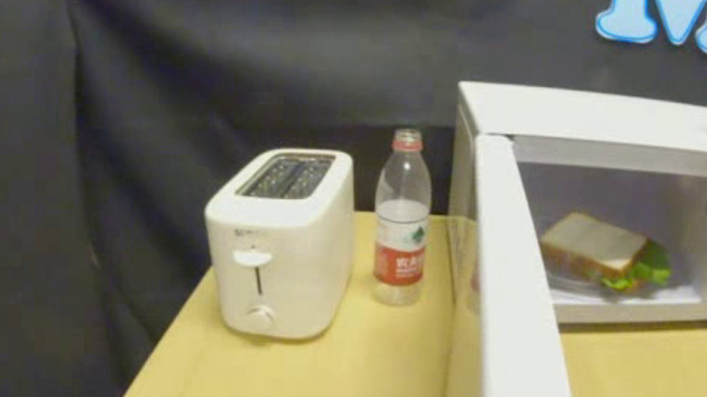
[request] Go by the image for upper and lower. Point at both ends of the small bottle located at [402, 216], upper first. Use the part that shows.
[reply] [407, 128] and [396, 304]
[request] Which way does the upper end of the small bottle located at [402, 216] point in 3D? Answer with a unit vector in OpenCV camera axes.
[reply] [0.03, -0.98, -0.20]
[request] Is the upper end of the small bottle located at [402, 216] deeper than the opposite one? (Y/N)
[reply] N
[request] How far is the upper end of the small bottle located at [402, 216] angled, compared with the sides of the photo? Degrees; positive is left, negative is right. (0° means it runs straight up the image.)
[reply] -4
